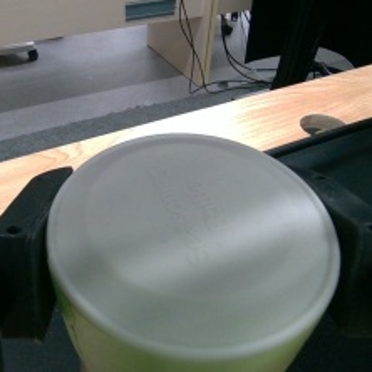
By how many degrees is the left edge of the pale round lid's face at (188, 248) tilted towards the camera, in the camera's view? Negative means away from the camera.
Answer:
6
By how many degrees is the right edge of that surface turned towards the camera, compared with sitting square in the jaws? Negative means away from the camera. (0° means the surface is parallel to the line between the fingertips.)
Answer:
1
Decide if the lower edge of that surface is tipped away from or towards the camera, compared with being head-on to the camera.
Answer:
towards
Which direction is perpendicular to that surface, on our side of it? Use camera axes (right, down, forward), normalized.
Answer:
[0.07, -0.70, -0.71]
